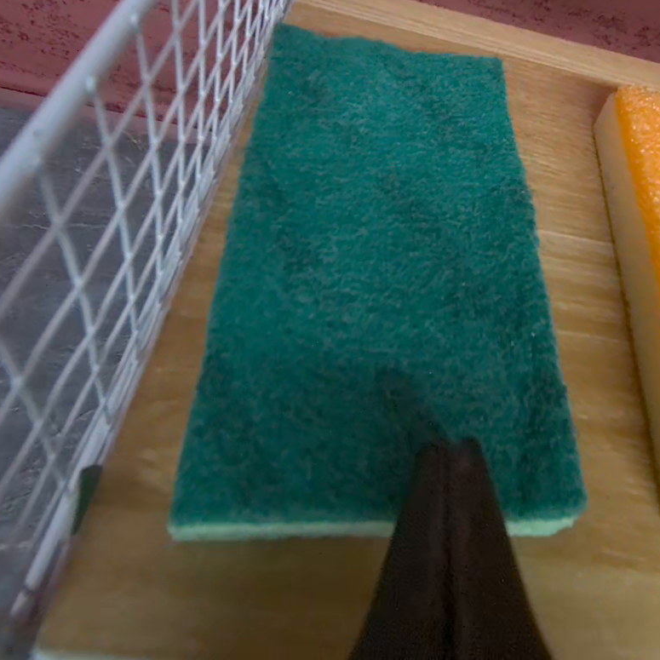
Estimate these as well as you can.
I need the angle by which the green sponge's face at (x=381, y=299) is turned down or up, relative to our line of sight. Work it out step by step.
Normal (right, down, forward): [0.05, -0.46, -0.89]
Result: up by 30°
